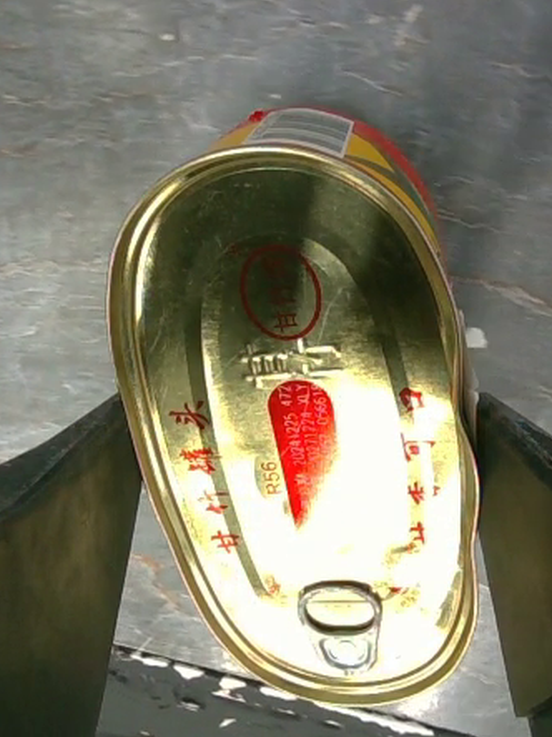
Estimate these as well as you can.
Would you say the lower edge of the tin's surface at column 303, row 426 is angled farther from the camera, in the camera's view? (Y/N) Y
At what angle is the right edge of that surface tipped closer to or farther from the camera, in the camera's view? 6° closer
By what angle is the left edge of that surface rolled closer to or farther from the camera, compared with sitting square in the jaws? 5° farther
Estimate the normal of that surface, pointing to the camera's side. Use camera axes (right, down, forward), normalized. x=-0.14, y=0.31, z=-0.94
